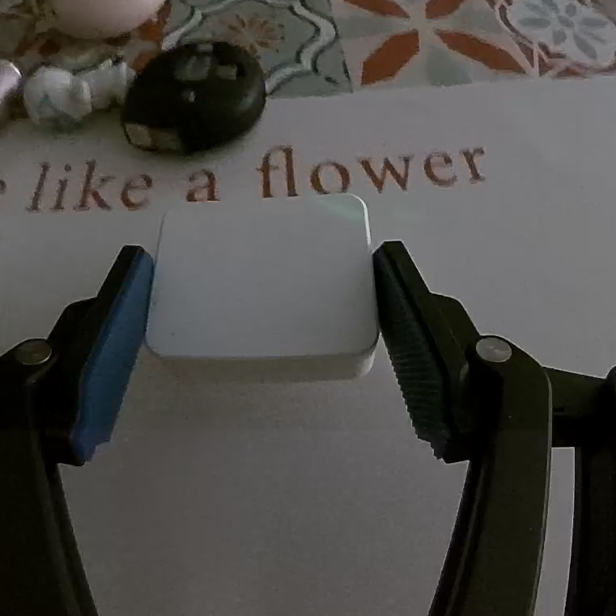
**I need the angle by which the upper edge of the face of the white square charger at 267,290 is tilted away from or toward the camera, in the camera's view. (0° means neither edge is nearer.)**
23 degrees away from the camera

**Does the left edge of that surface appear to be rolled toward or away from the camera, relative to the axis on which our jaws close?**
Away from the camera

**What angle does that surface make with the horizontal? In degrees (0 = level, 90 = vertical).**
6 degrees

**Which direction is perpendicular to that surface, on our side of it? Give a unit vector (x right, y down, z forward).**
(-0.07, -0.35, -0.94)

